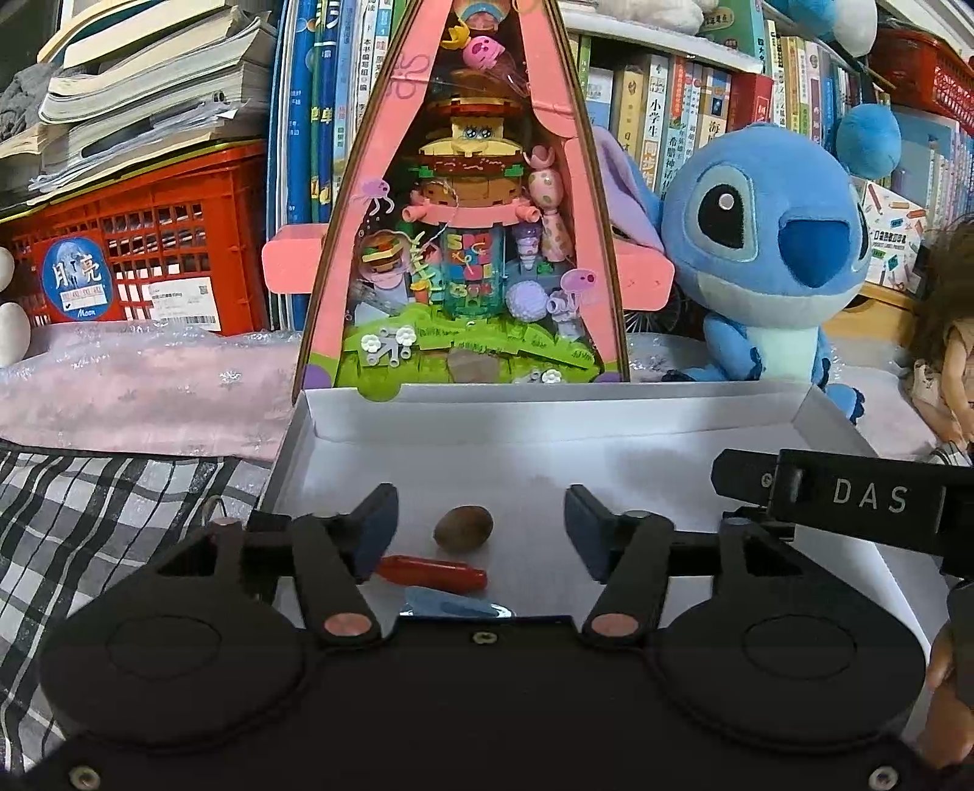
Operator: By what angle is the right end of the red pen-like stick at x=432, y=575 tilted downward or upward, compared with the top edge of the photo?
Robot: 7 deg down.
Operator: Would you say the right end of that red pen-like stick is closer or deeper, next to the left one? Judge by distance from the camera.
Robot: Closer.
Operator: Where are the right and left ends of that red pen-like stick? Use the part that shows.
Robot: x=487, y=581 and x=377, y=567
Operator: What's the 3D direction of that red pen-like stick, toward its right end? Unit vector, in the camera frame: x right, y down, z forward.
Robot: x=0.99, y=0.06, z=-0.10
